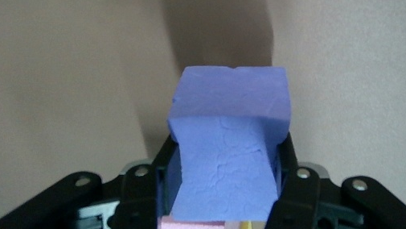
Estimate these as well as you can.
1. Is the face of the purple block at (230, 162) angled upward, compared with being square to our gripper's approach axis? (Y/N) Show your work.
Normal (right, down, forward): x=-0.11, y=0.50, z=-0.86
Fingers: x=0.15, y=-0.32, z=0.94
Result: N
